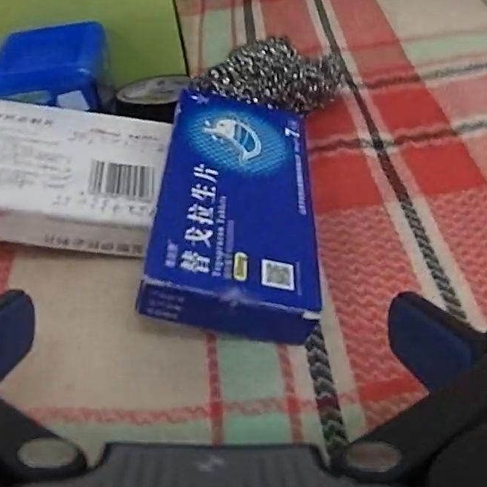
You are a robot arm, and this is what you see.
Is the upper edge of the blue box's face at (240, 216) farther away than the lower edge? yep
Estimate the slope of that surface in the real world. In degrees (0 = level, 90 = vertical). 19°
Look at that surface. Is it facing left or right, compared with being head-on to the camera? right
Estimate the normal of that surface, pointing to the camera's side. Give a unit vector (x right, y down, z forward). x=0.24, y=-0.64, z=-0.73
